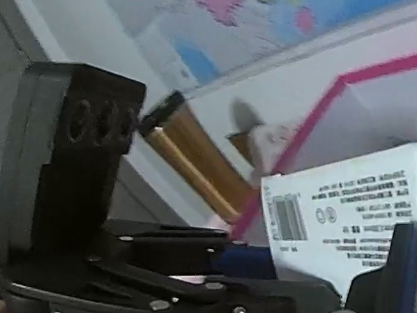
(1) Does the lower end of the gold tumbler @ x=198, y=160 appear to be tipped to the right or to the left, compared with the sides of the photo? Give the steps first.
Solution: Ends: lower x=244, y=212; upper x=155, y=106
Result: Right.
